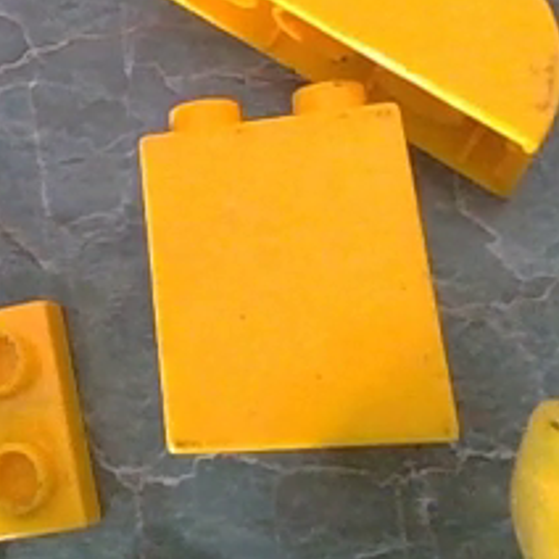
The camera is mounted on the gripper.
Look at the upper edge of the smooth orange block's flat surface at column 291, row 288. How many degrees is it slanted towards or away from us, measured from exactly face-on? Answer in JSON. {"direction": "away", "degrees": 6}
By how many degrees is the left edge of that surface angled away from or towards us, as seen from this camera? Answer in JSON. {"direction": "away", "degrees": 5}
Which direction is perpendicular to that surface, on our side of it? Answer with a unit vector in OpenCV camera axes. (-0.09, -0.11, -0.99)
